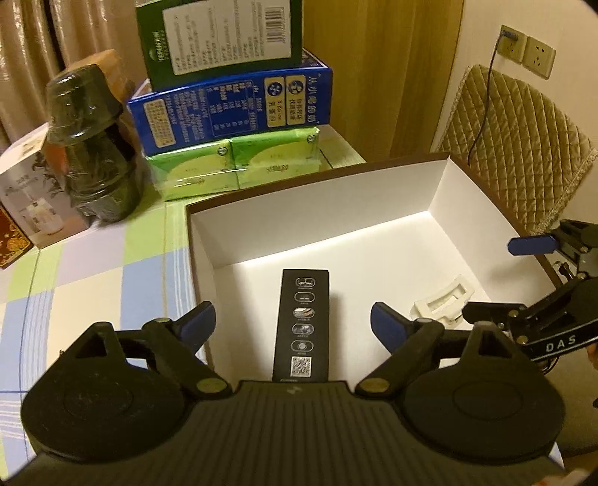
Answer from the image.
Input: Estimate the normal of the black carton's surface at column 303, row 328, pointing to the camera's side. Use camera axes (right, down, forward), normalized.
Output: x=0.02, y=-0.62, z=-0.79
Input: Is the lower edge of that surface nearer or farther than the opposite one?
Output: nearer
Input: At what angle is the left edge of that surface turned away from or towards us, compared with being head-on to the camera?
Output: 2° towards
